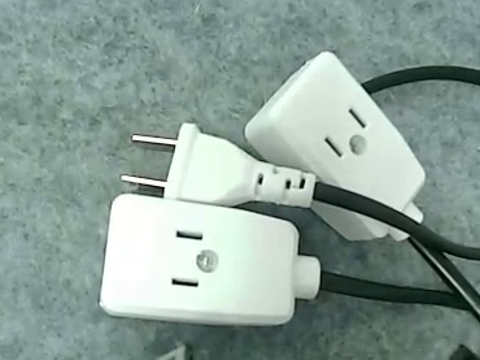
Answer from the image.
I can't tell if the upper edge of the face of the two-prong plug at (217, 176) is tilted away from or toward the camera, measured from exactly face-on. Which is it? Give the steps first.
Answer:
Normal (right, down, forward): [-0.01, -0.34, -0.94]
Result: Away from the camera.
